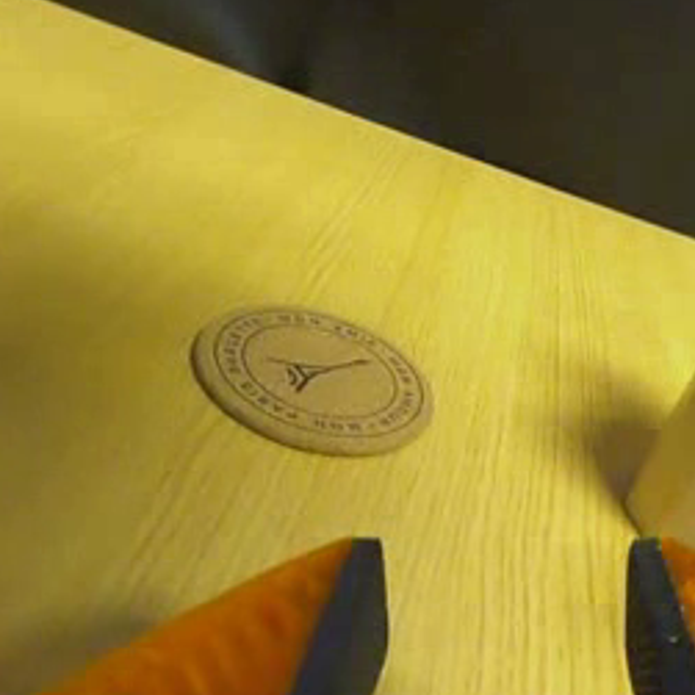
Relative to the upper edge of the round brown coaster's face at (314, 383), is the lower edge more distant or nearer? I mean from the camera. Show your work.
Normal (right, down, forward): x=0.28, y=-0.80, z=-0.54
Result: nearer
